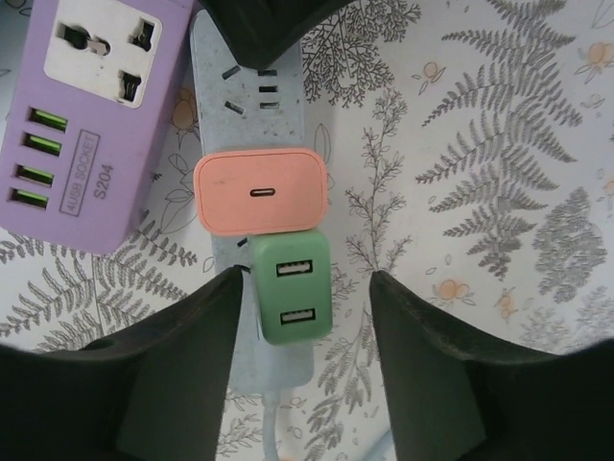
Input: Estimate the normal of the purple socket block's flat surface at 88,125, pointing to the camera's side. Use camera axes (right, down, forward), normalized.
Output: [0.20, 0.25, -0.95]
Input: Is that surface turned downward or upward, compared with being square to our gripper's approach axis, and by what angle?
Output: upward by 35 deg
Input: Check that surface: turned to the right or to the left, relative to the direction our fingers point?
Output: to the right
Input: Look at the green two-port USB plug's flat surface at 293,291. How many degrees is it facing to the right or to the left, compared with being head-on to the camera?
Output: to the right by 10 deg
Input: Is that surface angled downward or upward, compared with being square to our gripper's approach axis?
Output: upward
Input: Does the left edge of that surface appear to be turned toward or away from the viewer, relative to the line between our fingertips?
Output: toward the viewer
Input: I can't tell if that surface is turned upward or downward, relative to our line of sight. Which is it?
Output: downward
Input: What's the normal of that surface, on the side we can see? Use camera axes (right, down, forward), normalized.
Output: [0.19, 0.24, -0.95]
